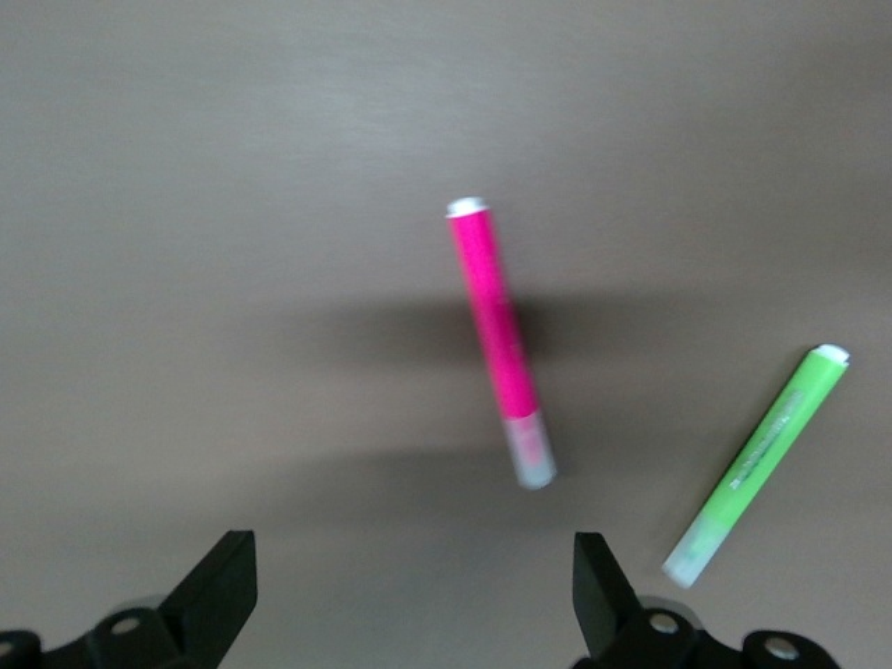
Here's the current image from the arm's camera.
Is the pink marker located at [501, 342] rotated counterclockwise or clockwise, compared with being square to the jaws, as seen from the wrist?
CCW.
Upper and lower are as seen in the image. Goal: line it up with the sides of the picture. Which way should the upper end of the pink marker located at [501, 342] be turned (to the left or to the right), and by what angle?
Turn it right by 15°.
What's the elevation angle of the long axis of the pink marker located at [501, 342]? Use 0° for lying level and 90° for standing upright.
2°.
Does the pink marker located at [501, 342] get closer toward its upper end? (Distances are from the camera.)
Yes.
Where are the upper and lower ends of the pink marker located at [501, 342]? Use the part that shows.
[462, 199] and [540, 487]
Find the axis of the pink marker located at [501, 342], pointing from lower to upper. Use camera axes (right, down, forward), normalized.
(-0.28, -0.92, -0.27)
